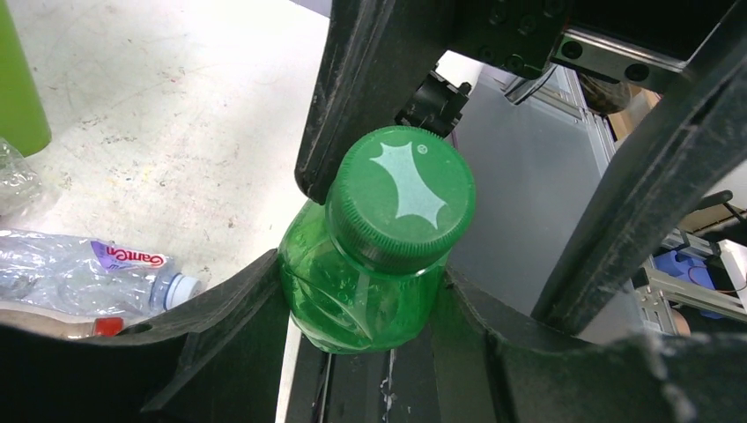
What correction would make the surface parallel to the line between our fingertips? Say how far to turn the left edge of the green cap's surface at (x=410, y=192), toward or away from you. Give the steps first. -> Normal (right, down, forward): x=0.13, y=-0.34, z=-0.93
Line between the fingertips: x=1.00, y=0.01, z=-0.01
Result: turn it away from me by 8 deg
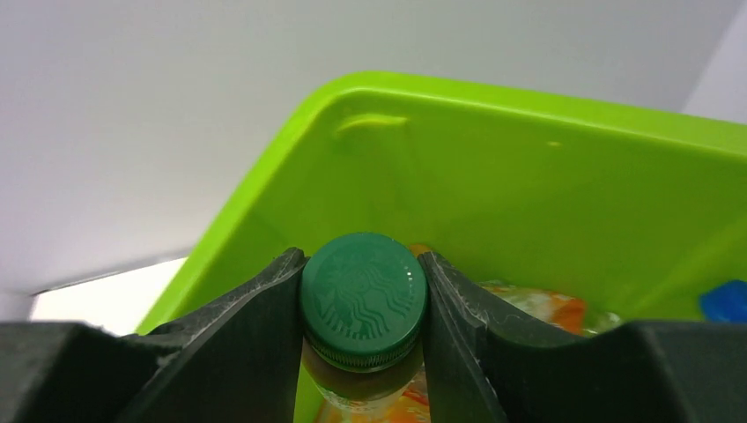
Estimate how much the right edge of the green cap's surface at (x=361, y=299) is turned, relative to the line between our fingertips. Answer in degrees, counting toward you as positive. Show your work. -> Normal (right, down, forward): x=-0.07, y=-0.58, z=-0.81
Line between the fingertips: x=1.00, y=0.00, z=0.01
Result: 4
